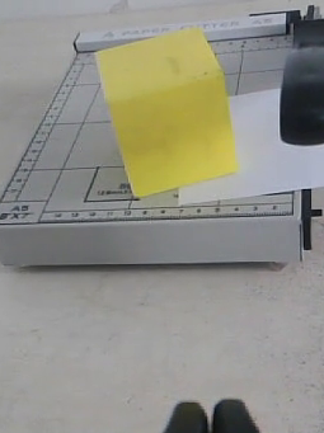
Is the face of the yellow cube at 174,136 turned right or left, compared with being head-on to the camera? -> Right
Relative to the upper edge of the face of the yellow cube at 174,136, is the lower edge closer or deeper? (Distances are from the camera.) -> Deeper
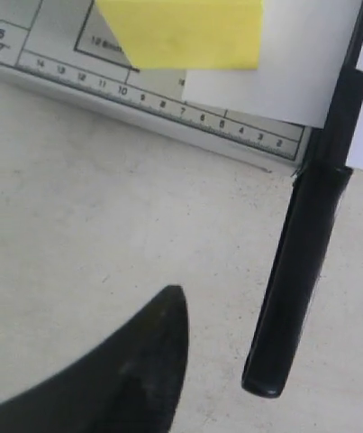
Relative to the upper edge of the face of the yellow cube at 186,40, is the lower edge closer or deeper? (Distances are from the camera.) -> Deeper
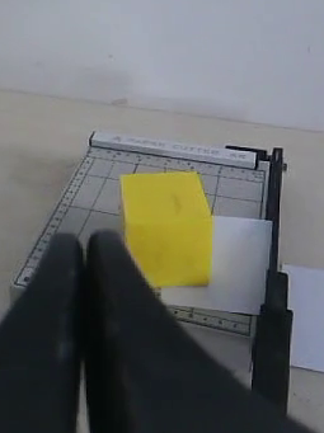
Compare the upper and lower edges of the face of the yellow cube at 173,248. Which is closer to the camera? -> Upper
